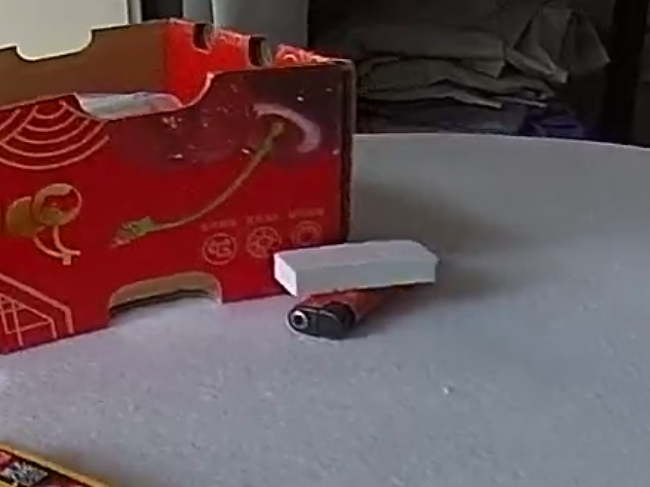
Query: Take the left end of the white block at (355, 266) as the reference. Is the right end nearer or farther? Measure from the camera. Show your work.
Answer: Ends: right (436, 261); left (275, 274)
Axis, left to right (right, down, forward): x=0.95, y=-0.09, z=0.30
Result: farther
